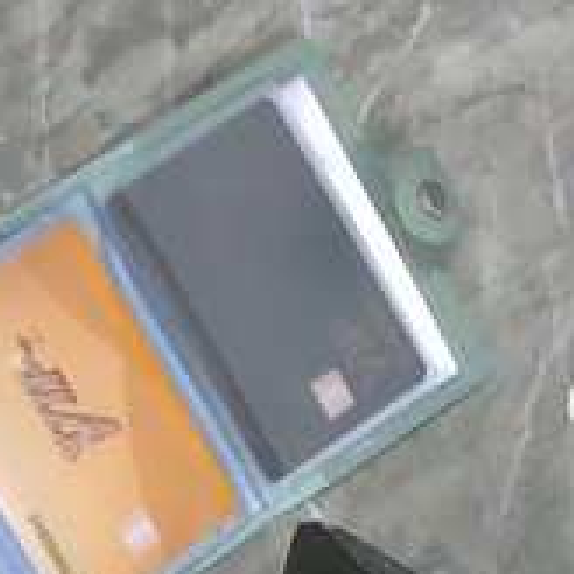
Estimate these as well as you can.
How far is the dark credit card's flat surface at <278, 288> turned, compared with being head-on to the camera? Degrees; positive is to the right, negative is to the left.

29

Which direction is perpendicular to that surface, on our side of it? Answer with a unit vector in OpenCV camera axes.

[0.49, -0.11, -0.86]

